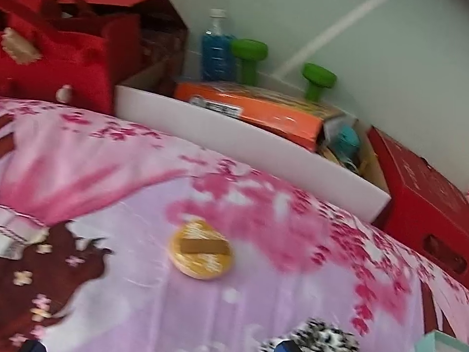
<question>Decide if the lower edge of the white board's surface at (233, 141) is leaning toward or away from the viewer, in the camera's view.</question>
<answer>away</answer>
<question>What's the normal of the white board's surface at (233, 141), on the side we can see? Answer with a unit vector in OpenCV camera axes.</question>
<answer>(-0.15, 0.34, -0.93)</answer>
